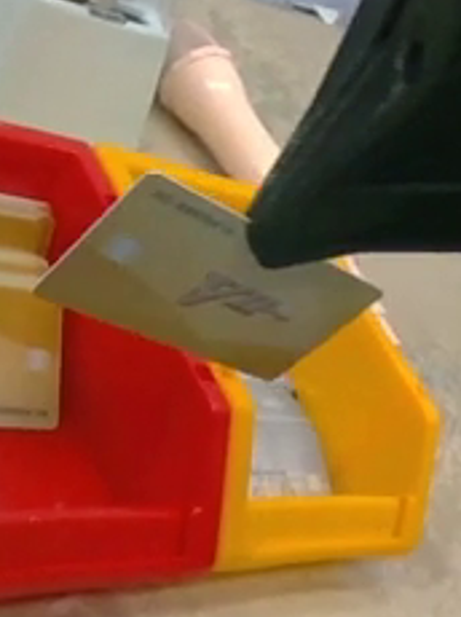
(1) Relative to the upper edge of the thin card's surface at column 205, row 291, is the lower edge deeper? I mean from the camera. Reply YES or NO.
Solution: YES
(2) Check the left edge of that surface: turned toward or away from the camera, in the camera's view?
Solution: Toward the camera.
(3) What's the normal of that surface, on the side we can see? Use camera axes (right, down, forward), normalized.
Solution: [0.16, 0.78, -0.61]
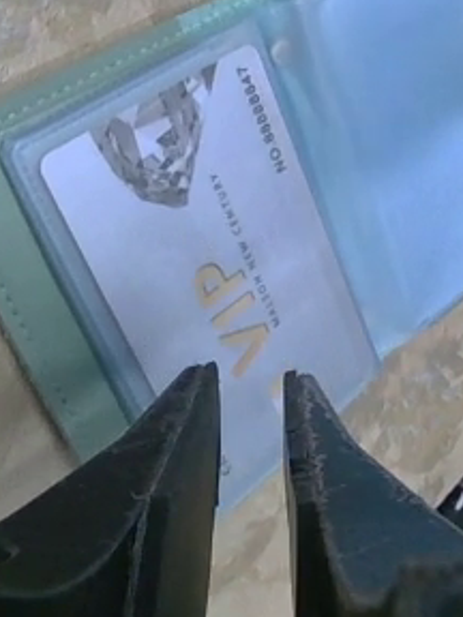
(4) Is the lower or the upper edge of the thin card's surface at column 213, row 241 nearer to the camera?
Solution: The upper edge.
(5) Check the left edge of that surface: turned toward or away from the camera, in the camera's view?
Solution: Toward the camera.
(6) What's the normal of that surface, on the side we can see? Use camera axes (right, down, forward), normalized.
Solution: [0.55, 0.19, -0.81]
